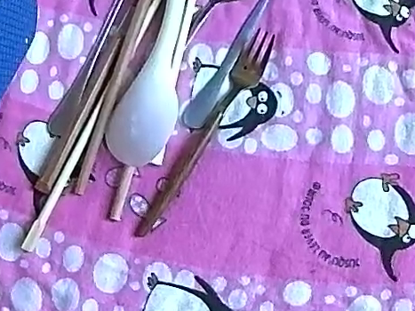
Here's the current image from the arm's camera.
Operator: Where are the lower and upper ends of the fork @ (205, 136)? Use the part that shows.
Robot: (136, 235) and (270, 32)
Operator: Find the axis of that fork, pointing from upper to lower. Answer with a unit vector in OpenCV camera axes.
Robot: (-0.52, 0.84, -0.16)
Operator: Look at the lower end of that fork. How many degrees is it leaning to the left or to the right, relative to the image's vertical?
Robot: Left by 34°.
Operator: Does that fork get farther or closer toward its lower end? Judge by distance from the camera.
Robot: Closer.
